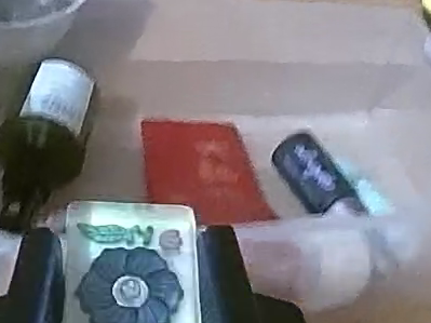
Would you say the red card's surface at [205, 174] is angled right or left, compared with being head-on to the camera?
right
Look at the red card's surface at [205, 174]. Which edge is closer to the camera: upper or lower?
lower
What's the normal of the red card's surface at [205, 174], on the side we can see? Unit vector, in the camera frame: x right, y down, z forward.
(0.19, -0.79, -0.58)
